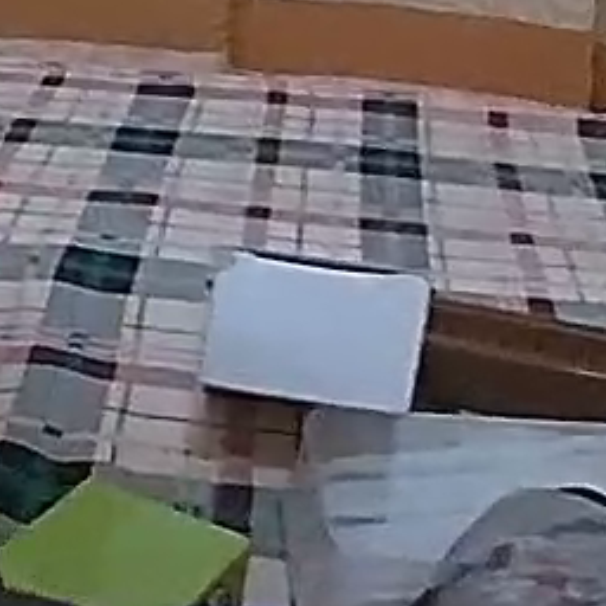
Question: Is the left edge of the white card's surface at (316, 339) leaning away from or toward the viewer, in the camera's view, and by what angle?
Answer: Toward by 5°

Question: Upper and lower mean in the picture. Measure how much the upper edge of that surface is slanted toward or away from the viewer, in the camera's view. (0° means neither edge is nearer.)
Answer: Toward by 6°

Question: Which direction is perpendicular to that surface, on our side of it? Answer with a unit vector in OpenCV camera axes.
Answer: (0.07, 0.07, -0.99)

